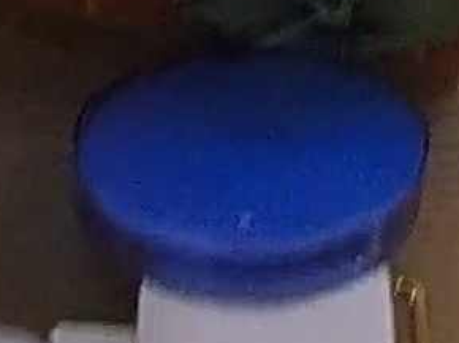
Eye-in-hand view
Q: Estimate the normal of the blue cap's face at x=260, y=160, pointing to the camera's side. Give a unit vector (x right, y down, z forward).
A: [0.00, -0.73, -0.68]
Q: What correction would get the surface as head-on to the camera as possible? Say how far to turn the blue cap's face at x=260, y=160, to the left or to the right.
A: turn it left by 1°
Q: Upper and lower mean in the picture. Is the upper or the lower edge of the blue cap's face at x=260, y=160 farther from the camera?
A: upper
